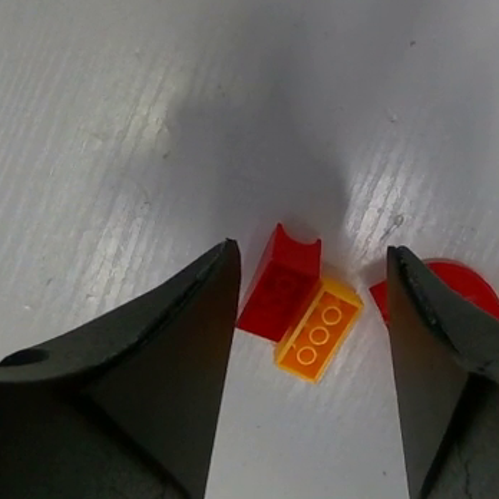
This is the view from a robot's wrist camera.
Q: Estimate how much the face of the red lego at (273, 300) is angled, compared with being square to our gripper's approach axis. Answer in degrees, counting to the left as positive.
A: -7
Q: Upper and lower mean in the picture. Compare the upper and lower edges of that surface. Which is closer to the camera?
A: The upper edge.
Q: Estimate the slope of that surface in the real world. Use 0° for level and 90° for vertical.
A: 11°.
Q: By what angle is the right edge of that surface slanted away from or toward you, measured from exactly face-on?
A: 0°.
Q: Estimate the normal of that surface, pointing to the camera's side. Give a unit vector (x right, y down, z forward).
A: [-0.04, 0.49, -0.87]
